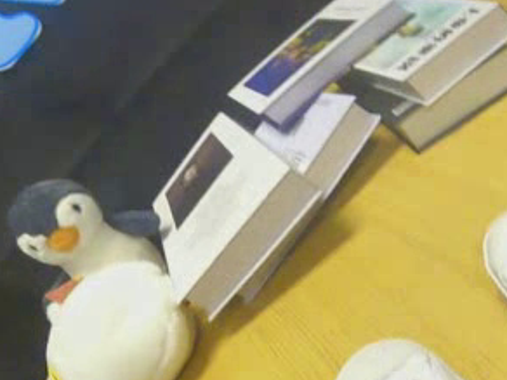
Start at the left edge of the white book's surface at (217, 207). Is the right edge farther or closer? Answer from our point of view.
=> closer
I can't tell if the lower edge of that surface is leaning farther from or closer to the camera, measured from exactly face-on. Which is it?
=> closer to the camera
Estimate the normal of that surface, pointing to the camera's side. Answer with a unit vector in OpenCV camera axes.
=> x=-0.78, y=-0.52, z=-0.36
